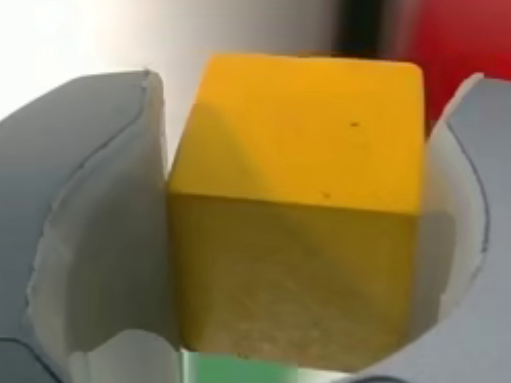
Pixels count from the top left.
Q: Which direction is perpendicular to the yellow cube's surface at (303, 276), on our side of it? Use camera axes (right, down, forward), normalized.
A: [-0.13, 0.50, -0.86]
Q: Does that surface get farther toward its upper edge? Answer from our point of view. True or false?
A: false
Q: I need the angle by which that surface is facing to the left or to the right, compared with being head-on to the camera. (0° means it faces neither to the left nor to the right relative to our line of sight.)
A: left by 6°
